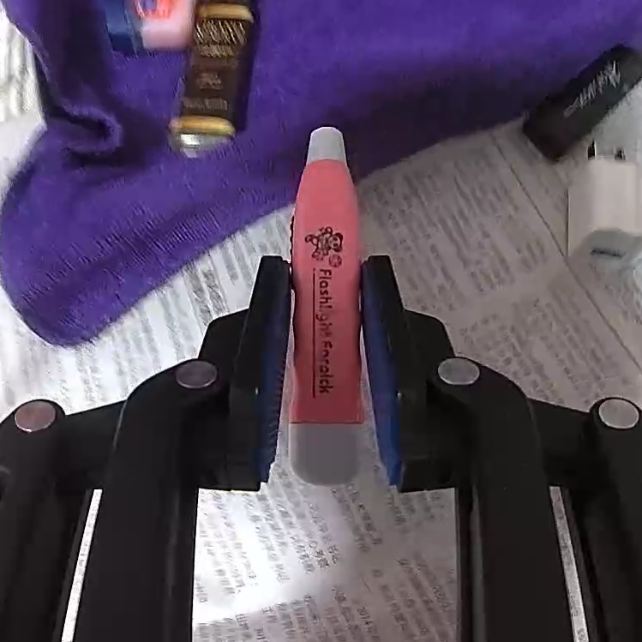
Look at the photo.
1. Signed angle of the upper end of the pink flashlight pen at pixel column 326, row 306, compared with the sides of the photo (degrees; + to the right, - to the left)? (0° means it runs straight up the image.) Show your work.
Ends: upper column 326, row 127; lower column 326, row 484
Result: 0
